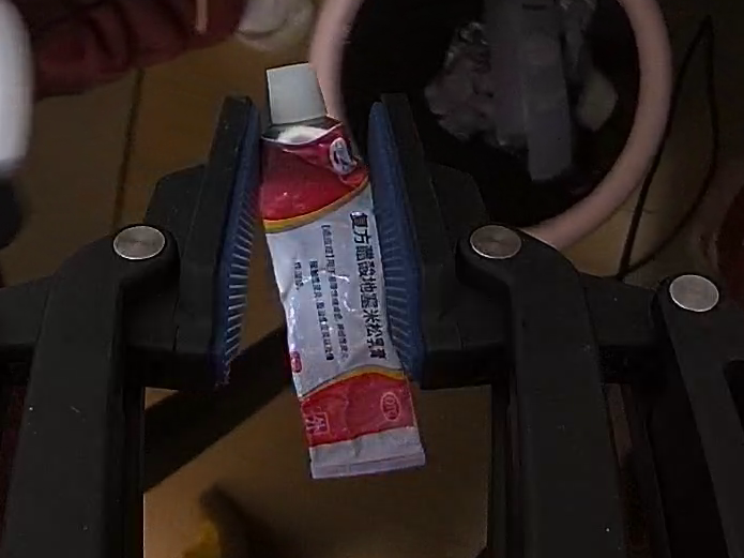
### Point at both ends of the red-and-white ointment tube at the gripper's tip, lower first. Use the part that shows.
(371, 475) and (293, 65)

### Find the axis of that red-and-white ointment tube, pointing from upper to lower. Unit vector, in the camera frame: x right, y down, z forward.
(0.20, 0.96, -0.17)

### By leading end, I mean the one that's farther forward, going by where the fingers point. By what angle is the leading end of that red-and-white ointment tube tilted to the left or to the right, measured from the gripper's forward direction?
11 degrees left.

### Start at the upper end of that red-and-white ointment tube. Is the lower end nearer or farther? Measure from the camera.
Nearer.

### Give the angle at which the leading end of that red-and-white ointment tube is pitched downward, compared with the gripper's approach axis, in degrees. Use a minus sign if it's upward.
-35

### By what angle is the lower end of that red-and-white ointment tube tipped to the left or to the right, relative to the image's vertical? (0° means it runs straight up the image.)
11 degrees right.

